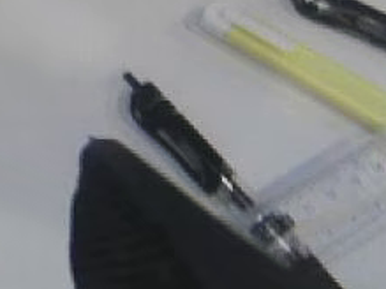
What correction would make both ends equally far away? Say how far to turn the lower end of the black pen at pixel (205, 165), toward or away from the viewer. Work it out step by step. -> Ends: lower (301, 261); upper (119, 78)
Axis, upper to lower (right, down, forward): (0.68, 0.72, -0.15)
Result: Turn it away from the viewer by 7 deg
